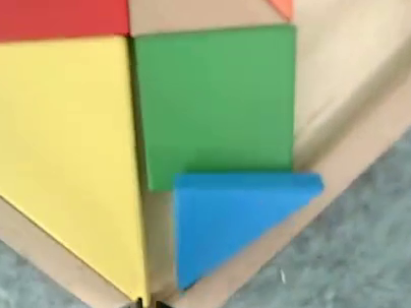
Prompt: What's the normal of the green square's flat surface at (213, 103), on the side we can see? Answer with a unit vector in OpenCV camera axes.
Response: x=-0.03, y=0.25, z=-0.97

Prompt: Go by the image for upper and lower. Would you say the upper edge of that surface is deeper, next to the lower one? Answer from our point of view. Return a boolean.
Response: False

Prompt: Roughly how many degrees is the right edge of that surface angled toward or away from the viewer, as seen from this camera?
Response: 1 deg toward the viewer

